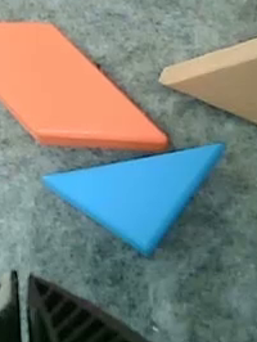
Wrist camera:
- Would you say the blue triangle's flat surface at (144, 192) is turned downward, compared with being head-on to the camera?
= No
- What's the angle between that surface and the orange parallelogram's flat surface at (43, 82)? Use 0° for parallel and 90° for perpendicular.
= 1 degree
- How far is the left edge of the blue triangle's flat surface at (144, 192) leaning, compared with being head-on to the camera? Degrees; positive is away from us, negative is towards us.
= -2
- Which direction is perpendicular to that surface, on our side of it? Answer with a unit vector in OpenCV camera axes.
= [0.01, -0.33, -0.94]
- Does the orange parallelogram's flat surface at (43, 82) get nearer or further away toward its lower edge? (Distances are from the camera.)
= Nearer
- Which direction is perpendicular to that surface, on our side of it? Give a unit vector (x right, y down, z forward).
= [0.02, -0.32, -0.95]
